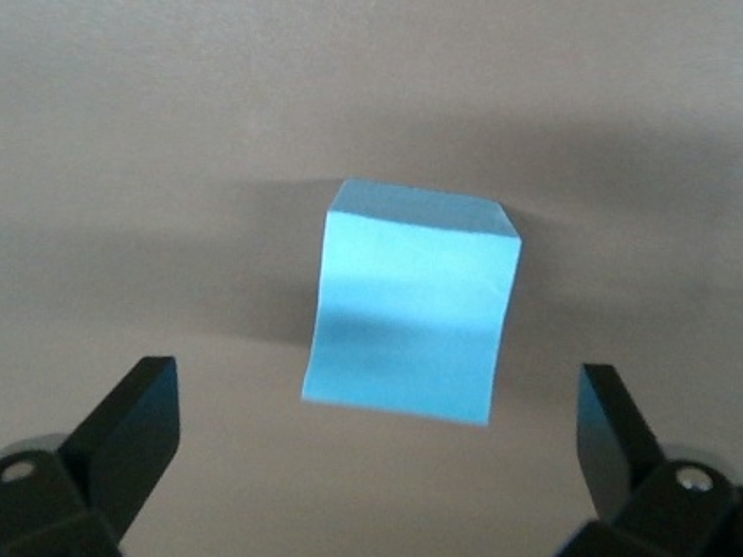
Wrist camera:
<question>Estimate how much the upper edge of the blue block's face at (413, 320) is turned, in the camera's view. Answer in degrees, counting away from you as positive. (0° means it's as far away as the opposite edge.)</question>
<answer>-19</answer>
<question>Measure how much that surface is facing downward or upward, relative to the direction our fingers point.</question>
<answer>1° up</answer>
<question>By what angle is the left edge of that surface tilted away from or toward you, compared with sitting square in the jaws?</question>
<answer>2° toward</answer>
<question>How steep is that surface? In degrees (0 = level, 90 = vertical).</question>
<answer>3°</answer>
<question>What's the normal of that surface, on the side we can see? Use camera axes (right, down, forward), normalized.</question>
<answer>x=-0.03, y=0.26, z=-0.96</answer>
